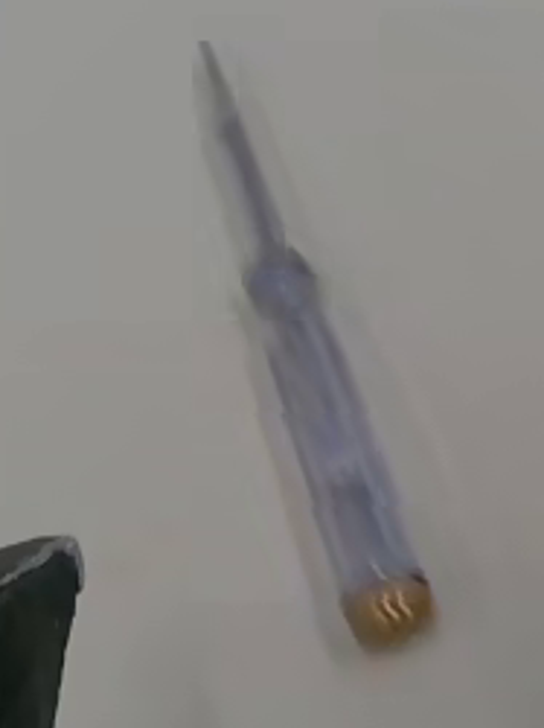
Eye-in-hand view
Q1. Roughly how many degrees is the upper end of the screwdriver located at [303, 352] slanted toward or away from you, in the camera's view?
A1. Away by 37 degrees

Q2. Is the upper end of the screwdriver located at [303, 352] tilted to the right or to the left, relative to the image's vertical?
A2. Left

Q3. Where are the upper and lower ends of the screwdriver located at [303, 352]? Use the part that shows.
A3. [201, 45] and [401, 643]

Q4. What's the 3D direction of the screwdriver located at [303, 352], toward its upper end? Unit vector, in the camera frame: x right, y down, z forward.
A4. (-0.25, -0.79, 0.56)

